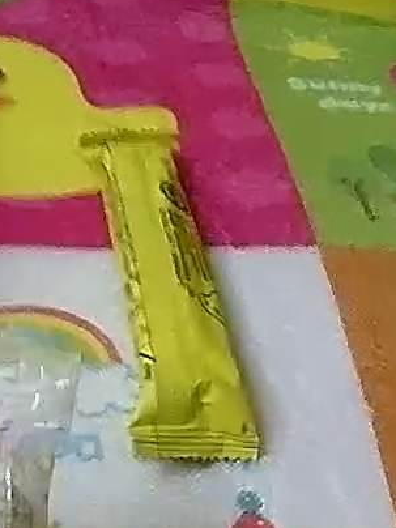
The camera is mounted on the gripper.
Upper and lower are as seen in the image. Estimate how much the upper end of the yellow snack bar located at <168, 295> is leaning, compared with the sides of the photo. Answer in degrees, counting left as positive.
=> 12
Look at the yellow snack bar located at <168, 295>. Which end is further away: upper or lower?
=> The upper end
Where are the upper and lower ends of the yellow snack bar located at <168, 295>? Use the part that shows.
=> <130, 122> and <202, 469>
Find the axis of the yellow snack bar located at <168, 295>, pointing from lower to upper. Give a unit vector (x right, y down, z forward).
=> (-0.16, -0.67, 0.73)
